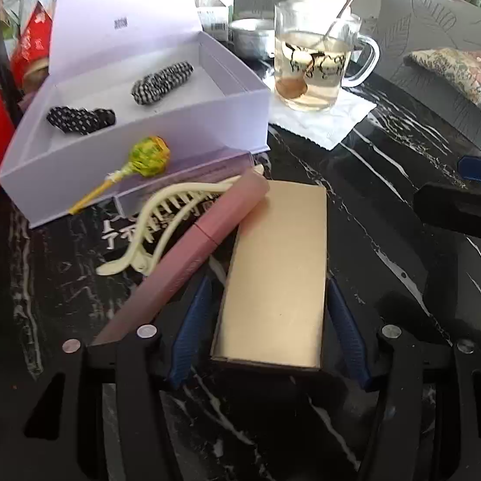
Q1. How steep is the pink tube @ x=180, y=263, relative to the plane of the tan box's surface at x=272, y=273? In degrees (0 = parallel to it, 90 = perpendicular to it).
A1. 14 degrees.

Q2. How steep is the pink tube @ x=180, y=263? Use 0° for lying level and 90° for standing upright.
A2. 16 degrees.

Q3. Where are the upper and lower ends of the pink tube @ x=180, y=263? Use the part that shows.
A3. x=262, y=177 and x=101, y=351

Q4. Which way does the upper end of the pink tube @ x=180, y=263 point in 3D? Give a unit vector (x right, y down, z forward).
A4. [0.68, -0.73, 0.09]

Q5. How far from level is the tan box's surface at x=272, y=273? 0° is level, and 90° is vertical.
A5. 3 degrees.

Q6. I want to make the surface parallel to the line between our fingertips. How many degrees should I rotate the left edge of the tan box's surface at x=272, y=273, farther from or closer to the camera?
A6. 0 degrees.

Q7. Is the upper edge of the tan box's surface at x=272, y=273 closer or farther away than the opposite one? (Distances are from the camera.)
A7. Farther away.

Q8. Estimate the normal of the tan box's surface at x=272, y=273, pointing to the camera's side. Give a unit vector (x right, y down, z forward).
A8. [-0.06, -0.50, -0.86]

